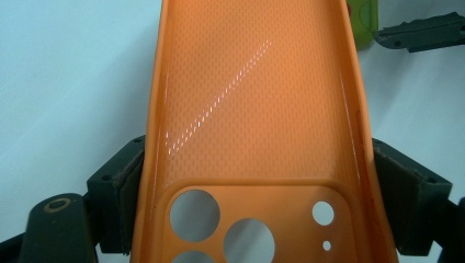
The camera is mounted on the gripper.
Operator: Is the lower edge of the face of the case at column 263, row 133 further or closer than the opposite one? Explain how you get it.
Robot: Normal (right, down, forward): x=0.03, y=-0.33, z=-0.94
Result: Closer
